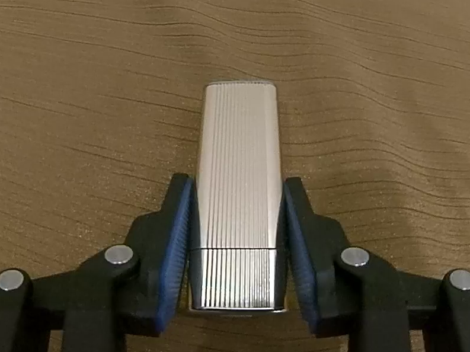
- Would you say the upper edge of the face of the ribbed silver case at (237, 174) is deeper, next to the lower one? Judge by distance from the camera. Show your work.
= Normal (right, down, forward): x=-0.02, y=-0.47, z=-0.88
Result: yep
